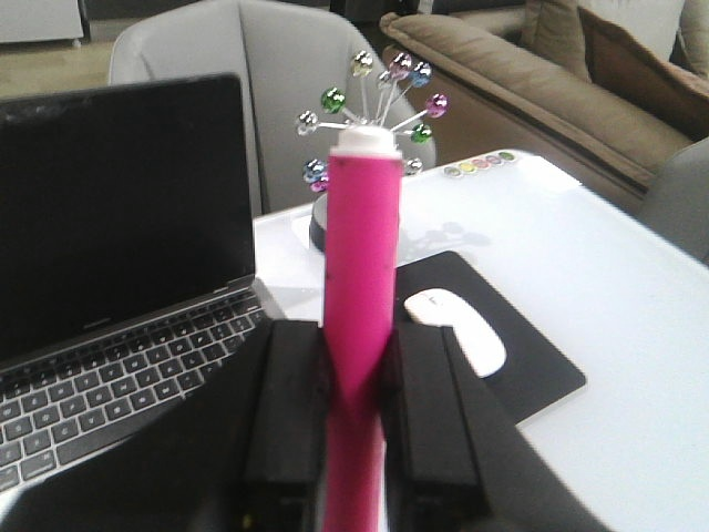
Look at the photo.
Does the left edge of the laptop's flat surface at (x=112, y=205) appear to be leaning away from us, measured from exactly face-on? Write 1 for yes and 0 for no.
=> 0
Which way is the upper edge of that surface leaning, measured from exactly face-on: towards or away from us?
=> towards
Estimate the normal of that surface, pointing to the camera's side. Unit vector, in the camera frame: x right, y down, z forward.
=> (0.56, 0.48, -0.68)
